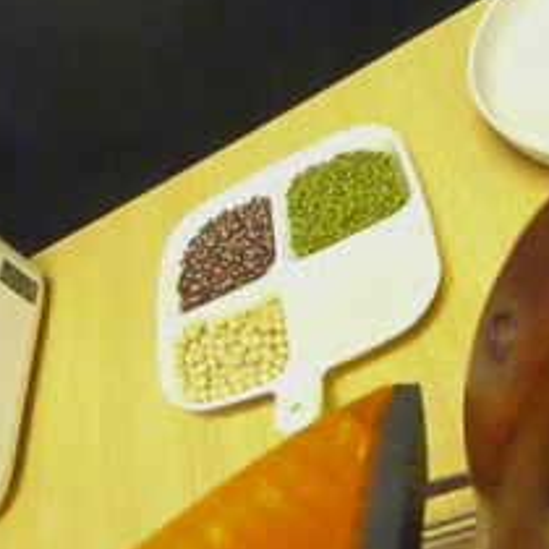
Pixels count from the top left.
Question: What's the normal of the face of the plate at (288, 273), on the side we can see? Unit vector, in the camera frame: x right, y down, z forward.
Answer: [-0.59, -0.53, -0.61]

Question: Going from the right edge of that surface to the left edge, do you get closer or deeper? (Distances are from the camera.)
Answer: Deeper.

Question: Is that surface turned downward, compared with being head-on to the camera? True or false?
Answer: False.

